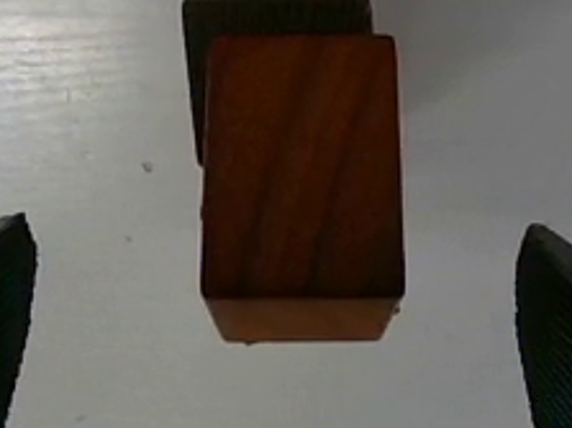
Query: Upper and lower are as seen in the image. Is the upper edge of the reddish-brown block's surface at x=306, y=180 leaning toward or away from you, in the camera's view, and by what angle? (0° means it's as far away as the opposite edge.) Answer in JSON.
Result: {"direction": "away", "degrees": 5}
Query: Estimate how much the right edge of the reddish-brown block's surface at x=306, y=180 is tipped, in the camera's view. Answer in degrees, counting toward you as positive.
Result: 0
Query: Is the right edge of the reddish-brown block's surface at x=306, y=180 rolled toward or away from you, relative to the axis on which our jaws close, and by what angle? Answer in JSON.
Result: {"direction": "away", "degrees": 1}
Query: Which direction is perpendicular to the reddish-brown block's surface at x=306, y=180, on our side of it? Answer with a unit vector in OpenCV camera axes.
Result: (-0.01, -0.05, -1.00)
